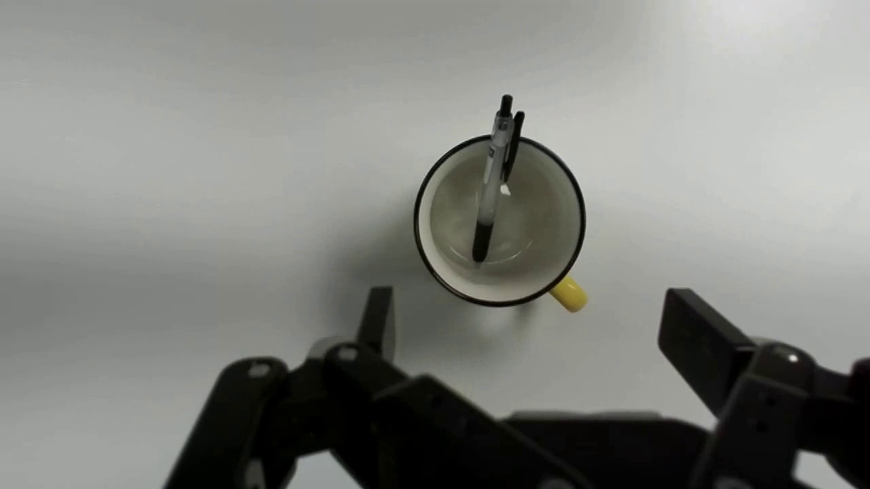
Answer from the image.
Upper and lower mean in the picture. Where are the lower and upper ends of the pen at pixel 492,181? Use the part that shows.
478,263 and 507,94
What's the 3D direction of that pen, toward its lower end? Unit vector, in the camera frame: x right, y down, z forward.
(-0.03, 0.62, 0.78)
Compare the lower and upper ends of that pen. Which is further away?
lower
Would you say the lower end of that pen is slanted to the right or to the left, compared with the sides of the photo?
left
